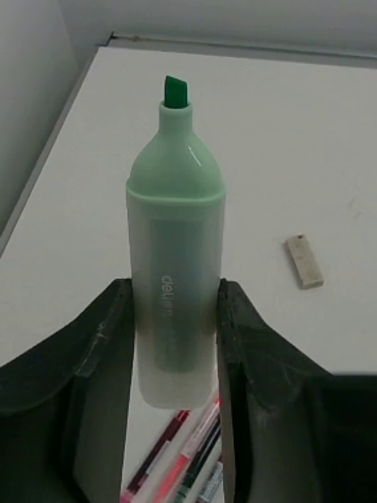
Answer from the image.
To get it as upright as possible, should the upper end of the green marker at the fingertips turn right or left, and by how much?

turn it left by 12 degrees

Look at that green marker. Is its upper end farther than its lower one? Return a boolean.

false

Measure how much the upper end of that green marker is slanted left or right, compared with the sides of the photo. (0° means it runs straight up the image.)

right by 1 degree

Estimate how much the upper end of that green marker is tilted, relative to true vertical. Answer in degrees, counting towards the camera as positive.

-24

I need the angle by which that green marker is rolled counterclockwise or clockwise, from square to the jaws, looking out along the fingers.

clockwise by 2 degrees

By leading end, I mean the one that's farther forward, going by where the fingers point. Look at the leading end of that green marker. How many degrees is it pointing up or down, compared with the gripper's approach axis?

up by 70 degrees

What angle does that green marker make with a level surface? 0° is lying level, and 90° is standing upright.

64 degrees

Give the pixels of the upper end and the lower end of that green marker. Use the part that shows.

column 177, row 77 and column 173, row 408

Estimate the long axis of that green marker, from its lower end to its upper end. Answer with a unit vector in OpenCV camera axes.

x=0.02, y=-0.84, z=-0.54

